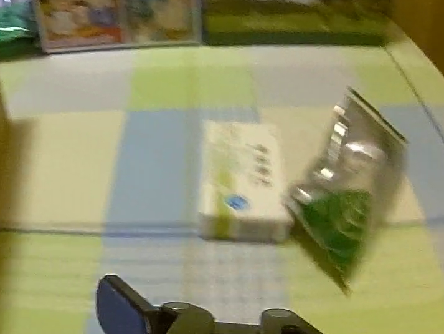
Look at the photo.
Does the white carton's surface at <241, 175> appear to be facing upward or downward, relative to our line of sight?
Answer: Upward.
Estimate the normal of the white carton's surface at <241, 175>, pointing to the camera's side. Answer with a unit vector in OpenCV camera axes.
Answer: x=0.07, y=-0.76, z=-0.65
